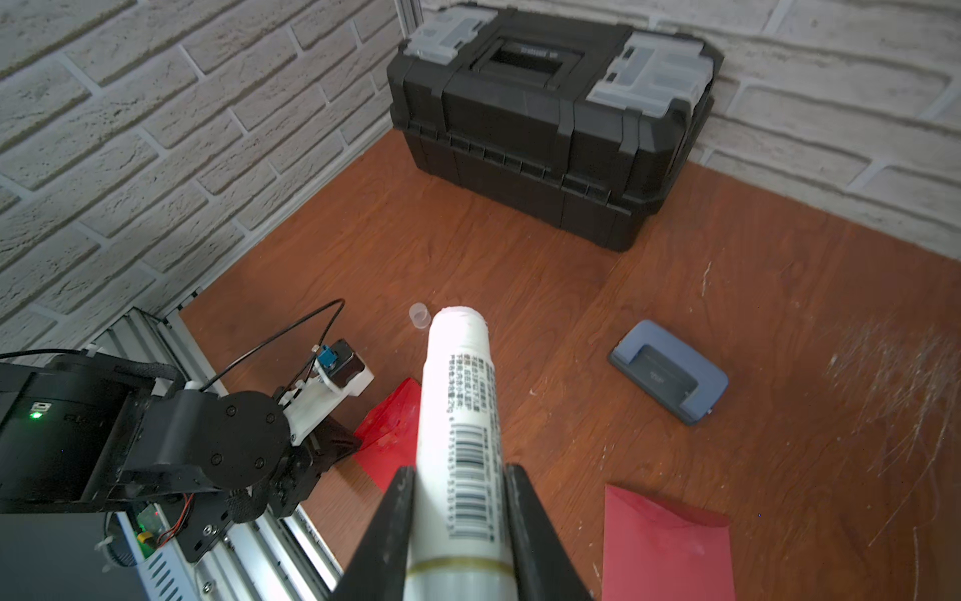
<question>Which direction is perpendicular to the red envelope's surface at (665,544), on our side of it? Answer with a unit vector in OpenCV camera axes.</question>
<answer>(-0.08, -0.48, -0.87)</answer>
